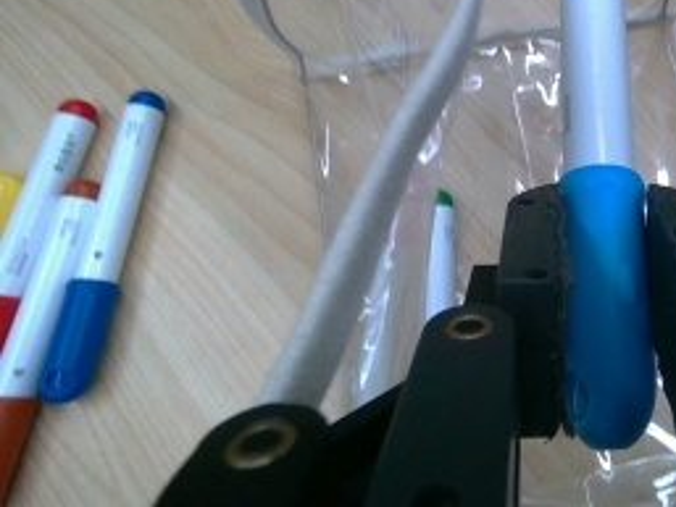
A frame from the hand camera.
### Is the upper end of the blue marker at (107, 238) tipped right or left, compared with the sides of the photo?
Right

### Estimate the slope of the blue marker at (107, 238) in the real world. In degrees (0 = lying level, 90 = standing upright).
1 deg

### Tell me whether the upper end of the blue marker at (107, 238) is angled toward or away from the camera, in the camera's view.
Away

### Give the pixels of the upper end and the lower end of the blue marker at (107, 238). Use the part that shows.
(146, 91) and (62, 400)

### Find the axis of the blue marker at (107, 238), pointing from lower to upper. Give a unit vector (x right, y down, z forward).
(0.10, -0.97, 0.23)

